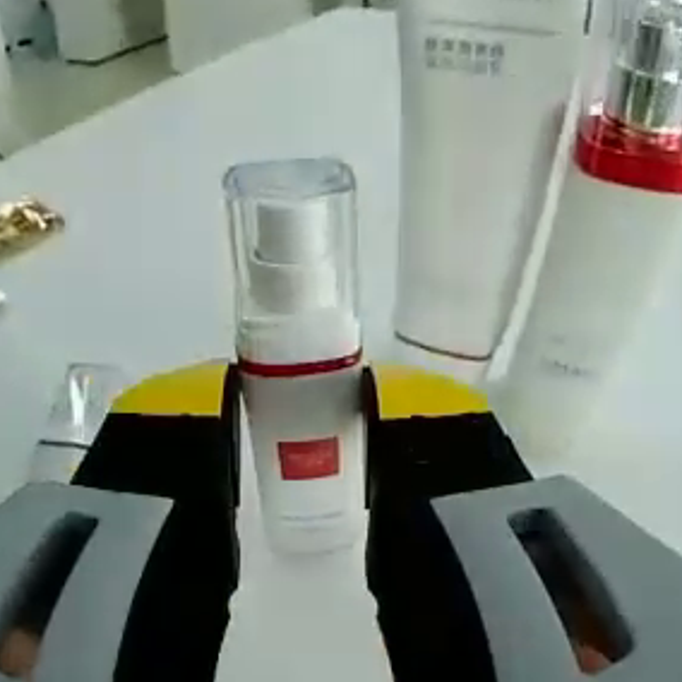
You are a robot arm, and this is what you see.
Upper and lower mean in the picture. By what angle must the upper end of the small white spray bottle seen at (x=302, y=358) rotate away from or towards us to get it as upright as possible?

Turn it towards us by 16 deg

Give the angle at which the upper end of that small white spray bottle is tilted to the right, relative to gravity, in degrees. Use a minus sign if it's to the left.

-2

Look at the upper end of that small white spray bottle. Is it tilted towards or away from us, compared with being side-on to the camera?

Towards us

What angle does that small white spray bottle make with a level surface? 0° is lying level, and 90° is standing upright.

74 deg

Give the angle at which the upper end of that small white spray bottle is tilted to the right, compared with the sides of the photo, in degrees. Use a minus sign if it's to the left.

-5

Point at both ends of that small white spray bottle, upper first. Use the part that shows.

(x=285, y=159) and (x=321, y=553)

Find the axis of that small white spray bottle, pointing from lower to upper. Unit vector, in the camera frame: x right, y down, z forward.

(-0.05, -0.86, -0.51)

